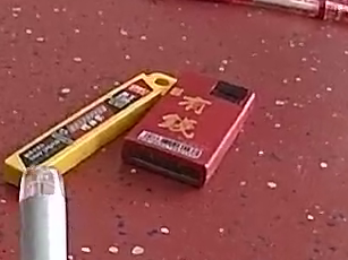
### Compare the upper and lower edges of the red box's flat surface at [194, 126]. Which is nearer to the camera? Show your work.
Normal (right, down, forward): [0.15, -0.84, -0.53]
Result: The lower edge

